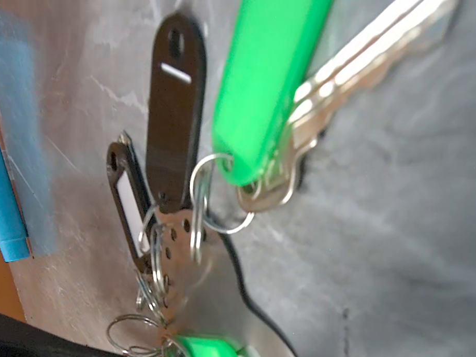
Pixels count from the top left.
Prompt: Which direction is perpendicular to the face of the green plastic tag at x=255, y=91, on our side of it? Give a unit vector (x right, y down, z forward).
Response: x=-0.78, y=0.02, z=-0.62

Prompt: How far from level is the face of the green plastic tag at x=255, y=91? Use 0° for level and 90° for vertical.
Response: 2°

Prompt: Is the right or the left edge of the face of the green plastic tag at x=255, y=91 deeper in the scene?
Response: Left

